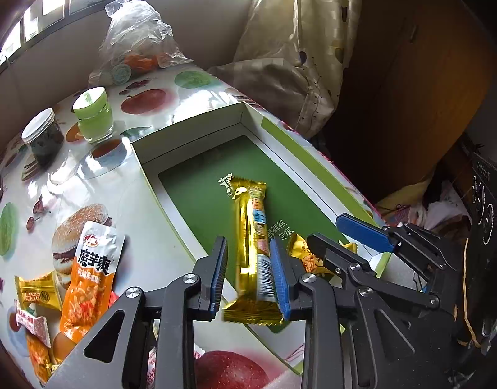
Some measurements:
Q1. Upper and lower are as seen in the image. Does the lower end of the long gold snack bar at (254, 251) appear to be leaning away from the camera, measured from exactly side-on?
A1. No

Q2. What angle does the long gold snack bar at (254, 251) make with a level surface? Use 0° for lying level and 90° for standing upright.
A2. 16°

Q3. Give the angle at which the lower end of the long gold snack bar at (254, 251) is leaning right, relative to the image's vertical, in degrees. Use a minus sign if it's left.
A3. 4

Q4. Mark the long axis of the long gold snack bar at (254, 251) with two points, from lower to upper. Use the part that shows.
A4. (259, 325) and (249, 176)

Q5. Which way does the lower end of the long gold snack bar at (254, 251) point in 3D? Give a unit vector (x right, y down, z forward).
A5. [0.04, 0.68, -0.74]

